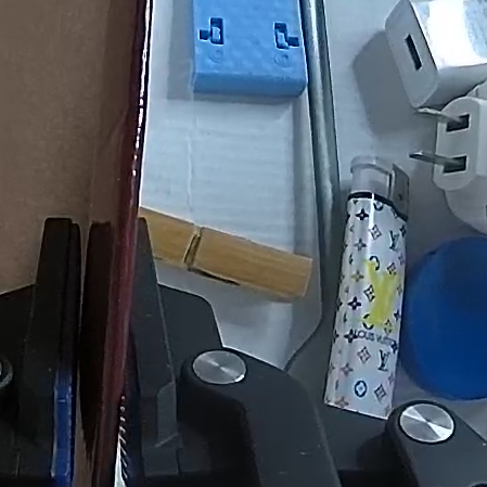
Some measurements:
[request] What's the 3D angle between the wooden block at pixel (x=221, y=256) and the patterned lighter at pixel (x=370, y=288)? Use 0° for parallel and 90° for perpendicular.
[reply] 82 degrees
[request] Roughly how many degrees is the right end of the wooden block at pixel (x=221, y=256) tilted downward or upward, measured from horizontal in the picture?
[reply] Down by 19 degrees
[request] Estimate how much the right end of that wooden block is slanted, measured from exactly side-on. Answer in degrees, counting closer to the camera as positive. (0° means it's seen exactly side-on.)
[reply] -12
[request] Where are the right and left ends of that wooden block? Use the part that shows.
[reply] (x=308, y=286) and (x=134, y=225)
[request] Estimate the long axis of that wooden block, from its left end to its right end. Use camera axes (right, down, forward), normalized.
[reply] (0.91, 0.33, 0.23)
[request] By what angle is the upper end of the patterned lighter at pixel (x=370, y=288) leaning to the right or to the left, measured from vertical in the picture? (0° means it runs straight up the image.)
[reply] Right by 4 degrees
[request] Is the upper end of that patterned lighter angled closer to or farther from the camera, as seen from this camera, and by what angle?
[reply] Farther by 16 degrees
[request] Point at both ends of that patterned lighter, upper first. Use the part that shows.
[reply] (x=376, y=159) and (x=357, y=416)
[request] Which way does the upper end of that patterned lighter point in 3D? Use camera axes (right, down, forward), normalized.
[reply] (0.12, -0.94, 0.32)
